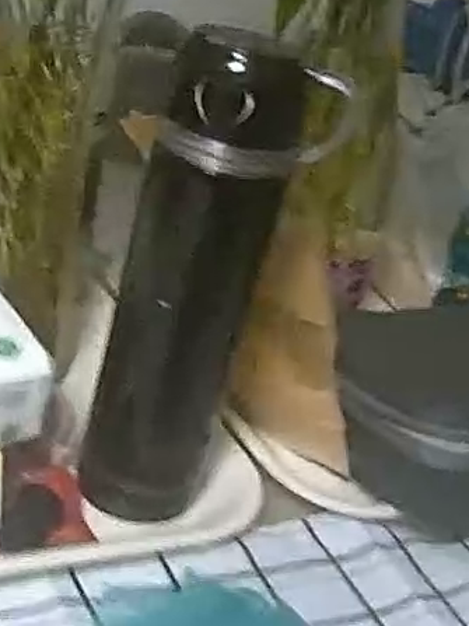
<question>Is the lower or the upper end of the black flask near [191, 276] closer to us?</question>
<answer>the upper end</answer>
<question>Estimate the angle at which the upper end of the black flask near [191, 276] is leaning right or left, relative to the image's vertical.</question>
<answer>16 degrees right</answer>
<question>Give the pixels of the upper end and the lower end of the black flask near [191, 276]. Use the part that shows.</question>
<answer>[259, 34] and [119, 518]</answer>
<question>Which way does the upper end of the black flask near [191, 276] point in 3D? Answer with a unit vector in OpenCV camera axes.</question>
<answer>(0.28, -0.86, -0.42)</answer>
